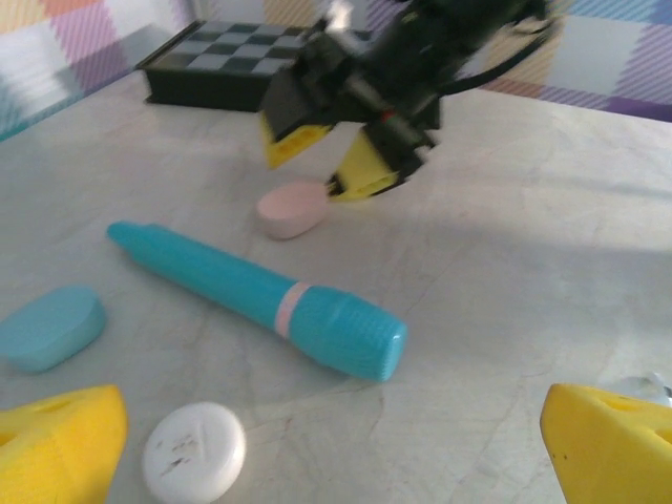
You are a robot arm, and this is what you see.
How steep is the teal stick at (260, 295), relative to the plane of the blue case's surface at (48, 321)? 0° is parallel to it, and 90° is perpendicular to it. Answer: 6 deg.
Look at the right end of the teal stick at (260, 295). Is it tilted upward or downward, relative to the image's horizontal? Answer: Down.
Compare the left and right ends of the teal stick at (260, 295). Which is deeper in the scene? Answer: Left.
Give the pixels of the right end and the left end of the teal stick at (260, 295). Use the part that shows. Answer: (399, 360) and (109, 225)
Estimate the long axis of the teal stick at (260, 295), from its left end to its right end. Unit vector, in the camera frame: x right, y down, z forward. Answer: x=0.85, y=0.32, z=-0.41
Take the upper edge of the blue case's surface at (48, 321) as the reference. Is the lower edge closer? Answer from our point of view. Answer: Yes.
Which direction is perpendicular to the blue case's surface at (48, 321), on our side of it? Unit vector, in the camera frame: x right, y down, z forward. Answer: x=0.02, y=-0.69, z=-0.72
